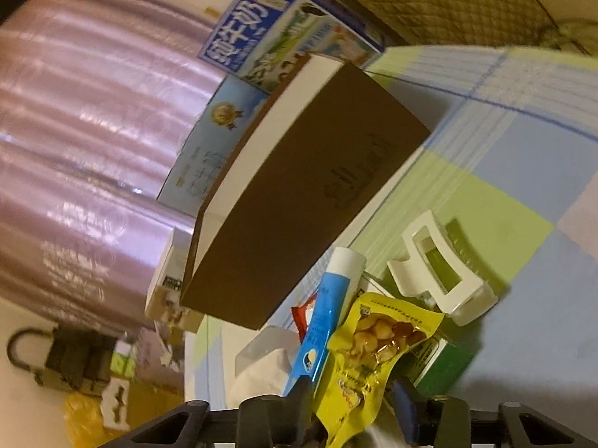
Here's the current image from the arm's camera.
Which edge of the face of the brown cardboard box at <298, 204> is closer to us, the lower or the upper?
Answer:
Upper.
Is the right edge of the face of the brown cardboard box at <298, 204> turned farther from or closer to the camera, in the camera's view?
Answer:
Farther.
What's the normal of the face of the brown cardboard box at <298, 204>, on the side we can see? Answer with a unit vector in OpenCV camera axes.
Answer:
x=0.16, y=0.51, z=-0.84
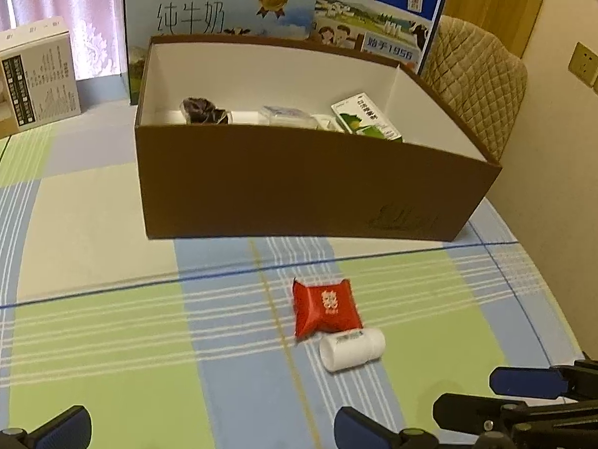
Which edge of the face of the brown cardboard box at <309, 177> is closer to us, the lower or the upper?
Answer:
Upper.
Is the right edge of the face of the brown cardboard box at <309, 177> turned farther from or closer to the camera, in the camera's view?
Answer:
Farther.
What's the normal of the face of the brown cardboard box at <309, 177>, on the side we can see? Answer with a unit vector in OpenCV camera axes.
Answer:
x=0.21, y=0.72, z=-0.66
